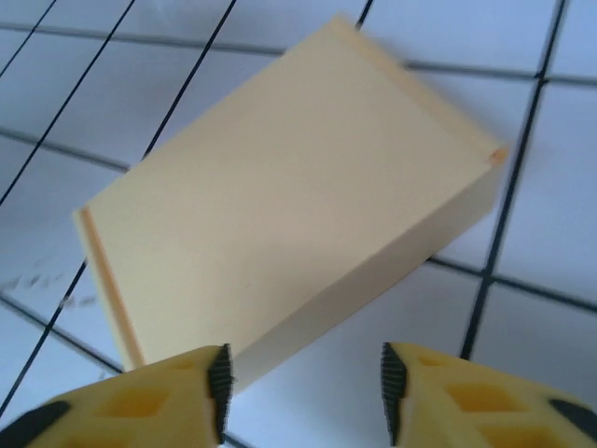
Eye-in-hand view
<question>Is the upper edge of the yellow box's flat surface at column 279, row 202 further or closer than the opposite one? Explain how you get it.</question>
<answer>Normal (right, down, forward): x=-0.28, y=-0.36, z=-0.89
Result: further</answer>
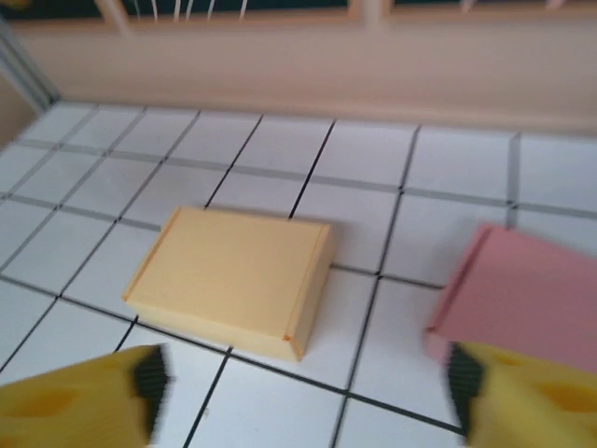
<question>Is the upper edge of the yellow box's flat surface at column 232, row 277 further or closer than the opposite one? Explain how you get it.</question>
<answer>Normal (right, down, forward): x=-0.19, y=-0.61, z=-0.77
Result: further</answer>
